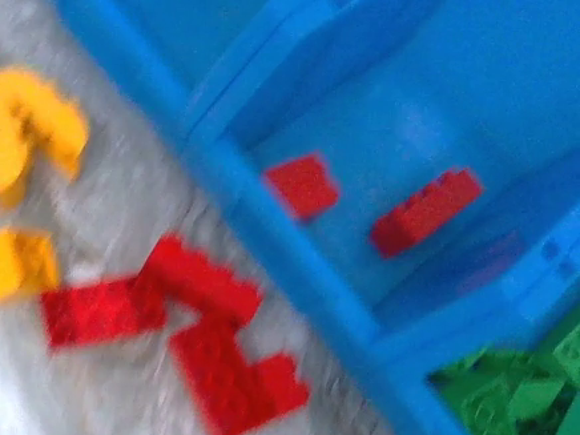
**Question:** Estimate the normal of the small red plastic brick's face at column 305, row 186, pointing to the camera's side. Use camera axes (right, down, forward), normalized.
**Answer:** (0.43, -0.37, -0.82)

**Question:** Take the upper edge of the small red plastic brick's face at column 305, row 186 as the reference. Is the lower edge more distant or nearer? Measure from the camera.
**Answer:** nearer

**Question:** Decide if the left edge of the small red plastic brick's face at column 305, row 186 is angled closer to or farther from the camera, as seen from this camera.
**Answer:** closer

